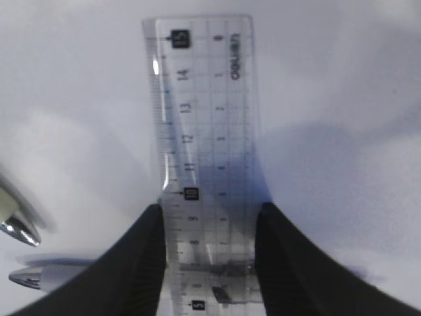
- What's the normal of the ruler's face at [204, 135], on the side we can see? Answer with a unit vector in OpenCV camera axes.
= (-0.09, 0.50, -0.86)
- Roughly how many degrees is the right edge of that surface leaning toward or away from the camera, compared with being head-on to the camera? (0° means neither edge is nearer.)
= Toward by 7 degrees.
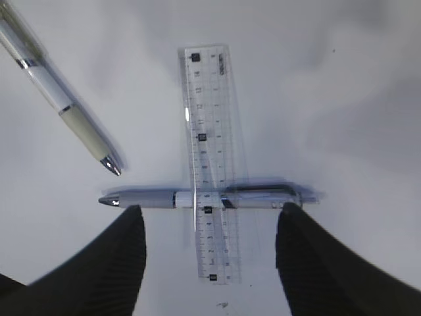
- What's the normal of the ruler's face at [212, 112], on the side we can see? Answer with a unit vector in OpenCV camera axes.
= (-0.12, 0.33, -0.93)
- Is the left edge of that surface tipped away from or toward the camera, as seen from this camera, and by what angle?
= Away by 7 degrees.
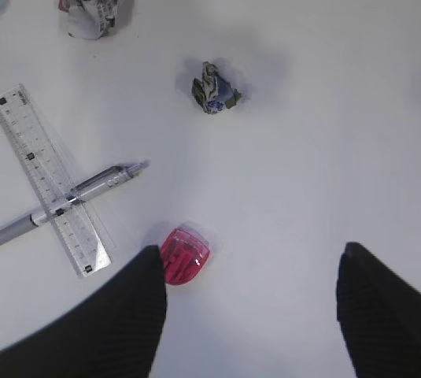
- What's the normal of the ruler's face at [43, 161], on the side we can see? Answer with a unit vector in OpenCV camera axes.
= (-0.05, 0.09, -0.99)
